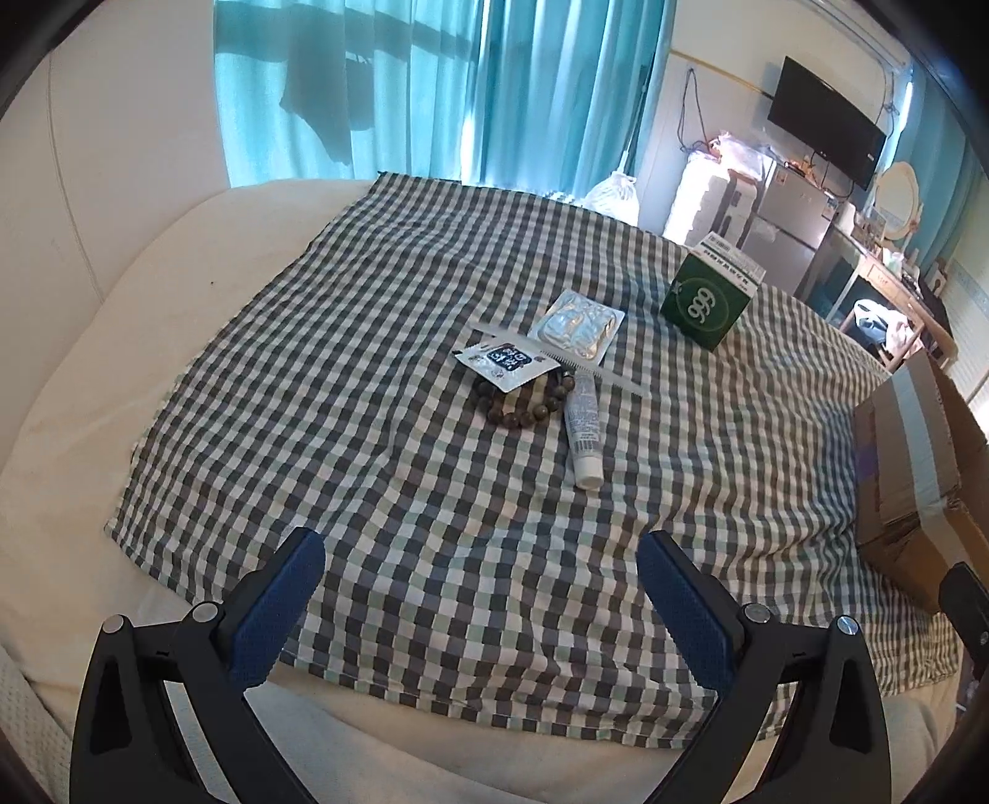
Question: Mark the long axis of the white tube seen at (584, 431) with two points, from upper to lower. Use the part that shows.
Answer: (580, 371) and (587, 491)

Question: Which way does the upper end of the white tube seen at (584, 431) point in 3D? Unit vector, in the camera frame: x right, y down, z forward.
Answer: x=0.10, y=-0.73, z=0.68

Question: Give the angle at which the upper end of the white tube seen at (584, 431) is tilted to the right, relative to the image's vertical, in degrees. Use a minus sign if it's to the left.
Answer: -3

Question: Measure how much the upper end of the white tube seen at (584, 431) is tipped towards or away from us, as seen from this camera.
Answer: 40° away from us

